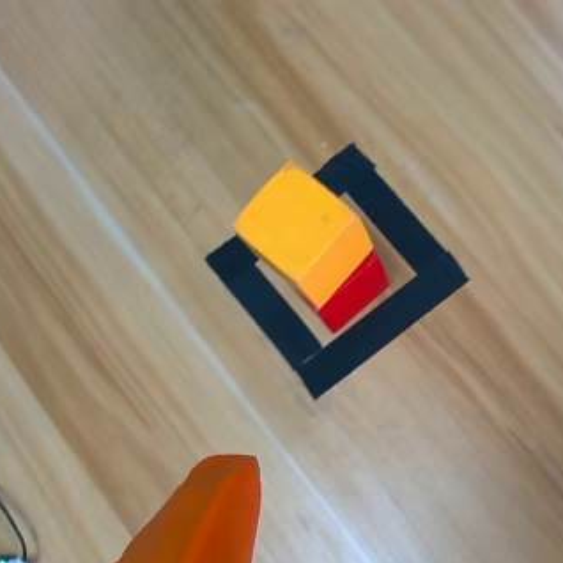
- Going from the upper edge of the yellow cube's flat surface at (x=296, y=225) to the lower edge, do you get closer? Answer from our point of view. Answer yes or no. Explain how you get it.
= Normal (right, down, forward): x=-0.29, y=-0.32, z=-0.90
Result: Yes
